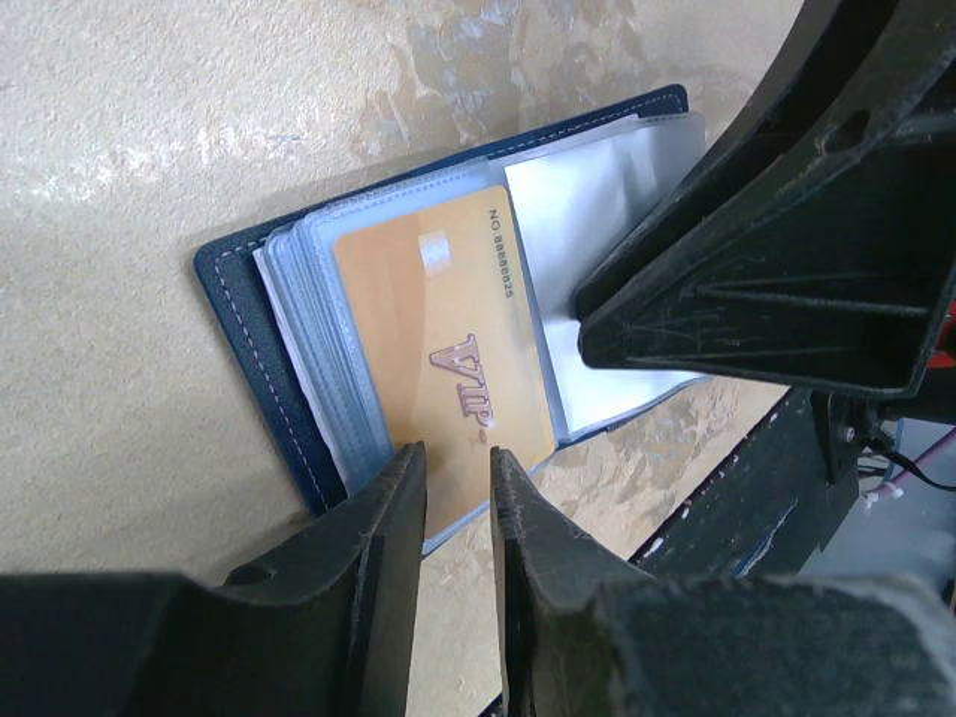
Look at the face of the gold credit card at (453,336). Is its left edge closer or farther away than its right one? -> Closer
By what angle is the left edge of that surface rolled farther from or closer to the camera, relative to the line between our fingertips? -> 40° closer
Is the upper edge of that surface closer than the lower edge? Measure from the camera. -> Yes
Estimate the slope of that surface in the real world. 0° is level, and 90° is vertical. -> 3°
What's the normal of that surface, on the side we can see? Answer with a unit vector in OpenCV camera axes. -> x=0.64, y=0.16, z=-0.76
